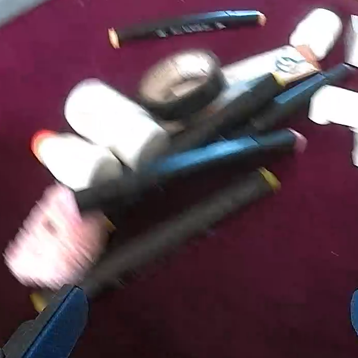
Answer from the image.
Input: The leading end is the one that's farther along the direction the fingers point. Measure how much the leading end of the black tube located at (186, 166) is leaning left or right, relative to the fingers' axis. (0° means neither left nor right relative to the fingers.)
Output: Right by 66 degrees
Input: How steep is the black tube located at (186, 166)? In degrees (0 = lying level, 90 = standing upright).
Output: 5 degrees
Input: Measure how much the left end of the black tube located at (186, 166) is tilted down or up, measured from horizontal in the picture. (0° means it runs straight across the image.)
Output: Down by 18 degrees
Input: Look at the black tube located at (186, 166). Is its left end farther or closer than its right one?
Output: Closer
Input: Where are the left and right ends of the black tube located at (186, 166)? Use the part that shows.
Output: (77, 203) and (296, 132)
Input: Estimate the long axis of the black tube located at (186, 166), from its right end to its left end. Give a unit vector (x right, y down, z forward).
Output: (-0.92, 0.31, -0.24)
